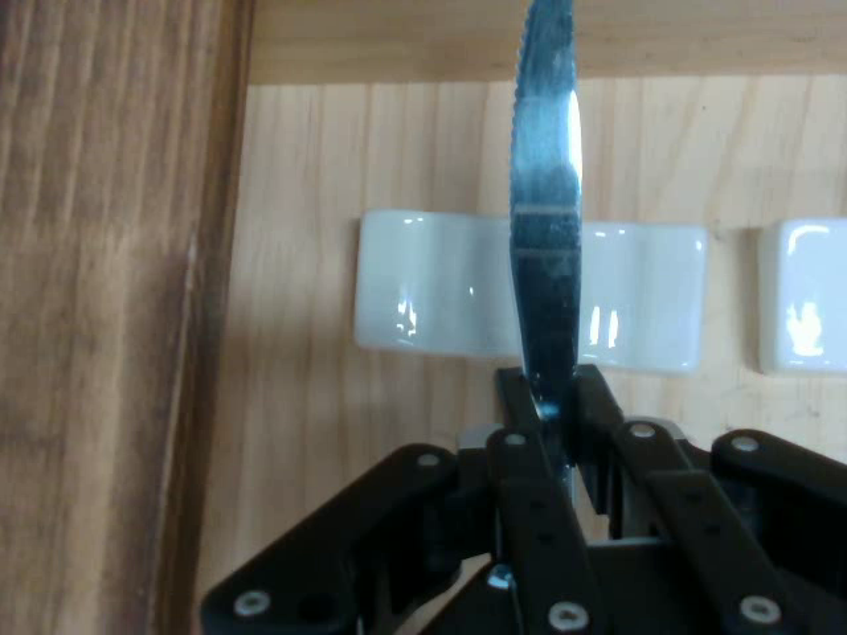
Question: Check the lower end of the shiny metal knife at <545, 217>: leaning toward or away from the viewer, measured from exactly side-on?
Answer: Away

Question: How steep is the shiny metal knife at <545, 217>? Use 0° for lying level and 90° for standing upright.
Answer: 28°

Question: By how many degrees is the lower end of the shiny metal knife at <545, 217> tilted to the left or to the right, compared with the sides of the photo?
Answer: 0°

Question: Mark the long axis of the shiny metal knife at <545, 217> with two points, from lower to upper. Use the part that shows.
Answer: <547, 419> and <545, 0>

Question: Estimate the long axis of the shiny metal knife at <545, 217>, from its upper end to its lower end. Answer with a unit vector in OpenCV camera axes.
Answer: [0.06, 0.94, 0.33]

